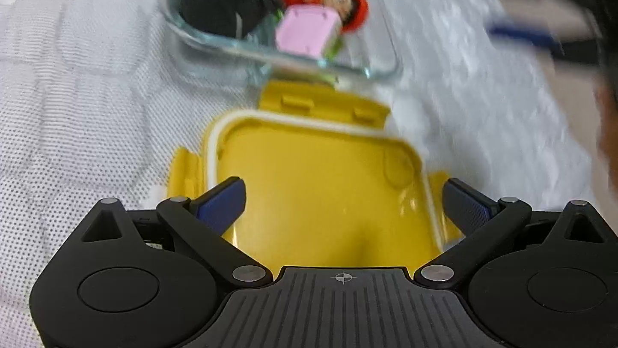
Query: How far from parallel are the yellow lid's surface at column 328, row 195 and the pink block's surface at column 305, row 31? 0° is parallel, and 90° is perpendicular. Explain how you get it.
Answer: Normal (right, down, forward): [0.46, -0.31, -0.84]
Other normal: [-0.19, -0.36, -0.91]
Result: 38°
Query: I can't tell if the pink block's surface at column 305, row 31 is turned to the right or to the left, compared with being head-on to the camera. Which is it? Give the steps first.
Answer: Normal (right, down, forward): [-0.19, -0.36, -0.91]
Result: left
